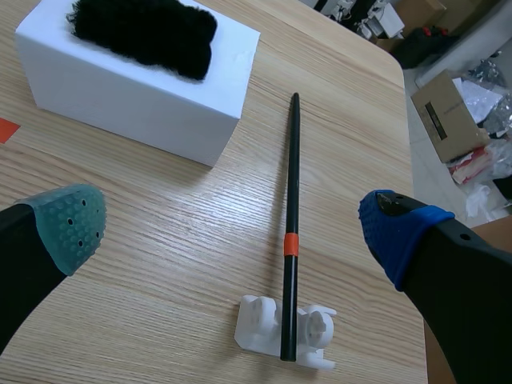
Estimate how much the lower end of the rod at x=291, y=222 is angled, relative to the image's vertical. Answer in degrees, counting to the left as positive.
2
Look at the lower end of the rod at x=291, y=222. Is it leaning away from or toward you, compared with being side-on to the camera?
Toward.
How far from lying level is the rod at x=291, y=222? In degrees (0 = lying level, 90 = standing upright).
7°.
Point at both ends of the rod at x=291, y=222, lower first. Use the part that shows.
x=287, y=361 and x=295, y=93
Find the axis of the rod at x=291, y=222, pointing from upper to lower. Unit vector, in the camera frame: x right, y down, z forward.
(-0.10, 0.80, -0.59)
